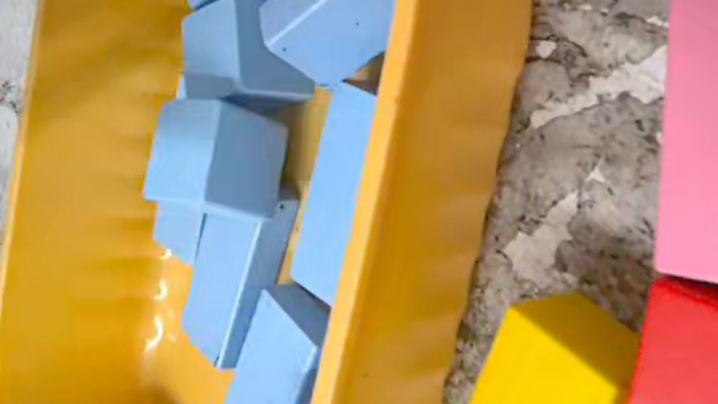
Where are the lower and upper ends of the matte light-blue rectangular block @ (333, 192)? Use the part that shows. (310, 300) and (355, 86)
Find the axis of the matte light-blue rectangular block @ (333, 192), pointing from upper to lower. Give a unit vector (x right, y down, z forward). (-0.21, 0.86, 0.46)
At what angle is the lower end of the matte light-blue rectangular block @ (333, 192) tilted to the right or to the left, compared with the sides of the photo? to the left by 12 degrees
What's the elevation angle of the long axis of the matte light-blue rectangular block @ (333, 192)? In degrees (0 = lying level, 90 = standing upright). 10 degrees
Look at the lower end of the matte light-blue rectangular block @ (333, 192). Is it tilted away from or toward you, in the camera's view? away from me
